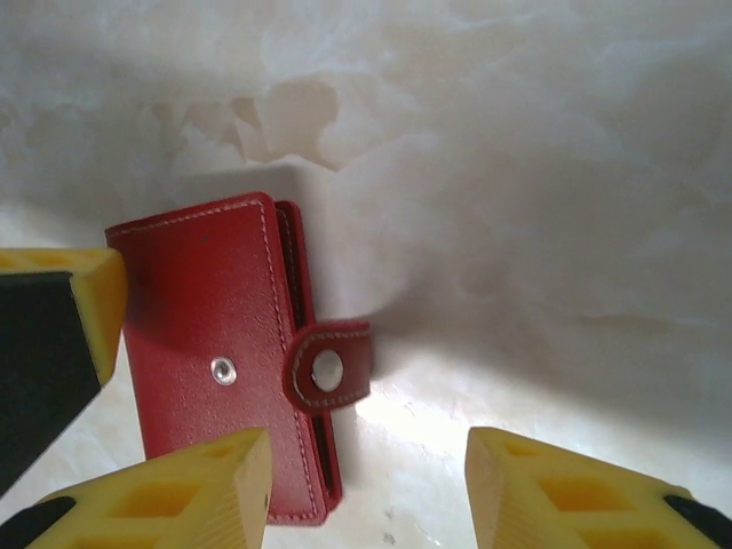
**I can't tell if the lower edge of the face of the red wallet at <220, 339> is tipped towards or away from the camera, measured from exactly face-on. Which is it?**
Away from the camera

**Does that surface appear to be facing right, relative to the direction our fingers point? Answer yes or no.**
No

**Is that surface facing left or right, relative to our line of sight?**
Left

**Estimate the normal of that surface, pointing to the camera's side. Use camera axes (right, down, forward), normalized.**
x=-0.36, y=0.13, z=-0.92

